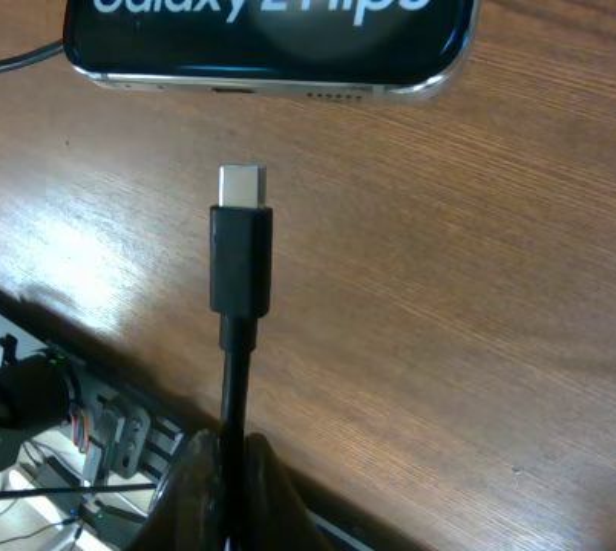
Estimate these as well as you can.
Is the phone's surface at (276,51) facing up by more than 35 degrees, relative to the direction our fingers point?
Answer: No.
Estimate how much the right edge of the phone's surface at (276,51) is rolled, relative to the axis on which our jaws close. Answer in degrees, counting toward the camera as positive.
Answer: 19
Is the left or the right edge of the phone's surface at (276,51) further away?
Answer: The left edge.
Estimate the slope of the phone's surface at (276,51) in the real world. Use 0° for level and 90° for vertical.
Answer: 11 degrees.
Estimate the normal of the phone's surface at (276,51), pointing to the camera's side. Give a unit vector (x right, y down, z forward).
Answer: (-0.20, -0.02, -0.98)
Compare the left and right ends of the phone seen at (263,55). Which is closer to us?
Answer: The right end.
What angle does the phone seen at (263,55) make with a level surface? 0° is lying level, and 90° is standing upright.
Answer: 5 degrees.
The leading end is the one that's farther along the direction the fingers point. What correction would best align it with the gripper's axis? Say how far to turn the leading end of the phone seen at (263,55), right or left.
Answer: Turn it 69 degrees right.
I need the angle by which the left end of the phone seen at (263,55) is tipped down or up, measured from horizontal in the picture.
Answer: 1 degree up.
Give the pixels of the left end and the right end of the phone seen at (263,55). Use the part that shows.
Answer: (65,52) and (468,59)
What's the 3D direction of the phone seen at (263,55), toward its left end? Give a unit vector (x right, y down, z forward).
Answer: (-0.97, -0.16, 0.20)
